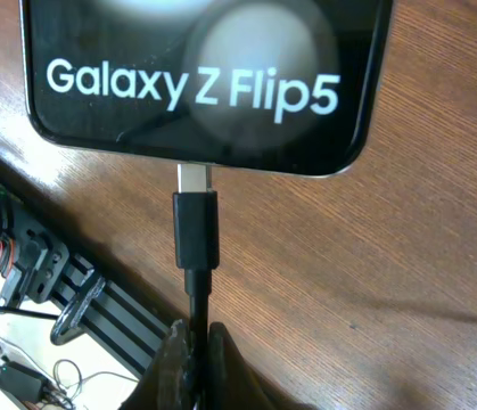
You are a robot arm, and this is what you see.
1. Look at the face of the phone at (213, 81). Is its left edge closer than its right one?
no
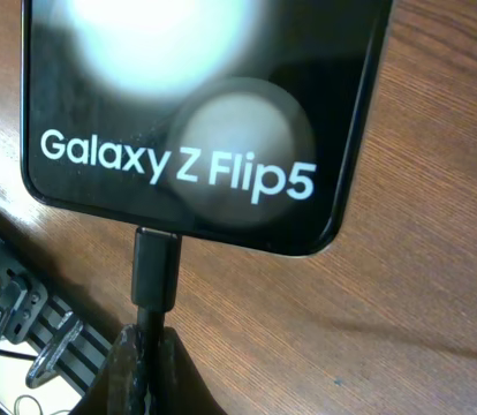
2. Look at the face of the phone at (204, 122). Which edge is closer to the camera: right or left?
right
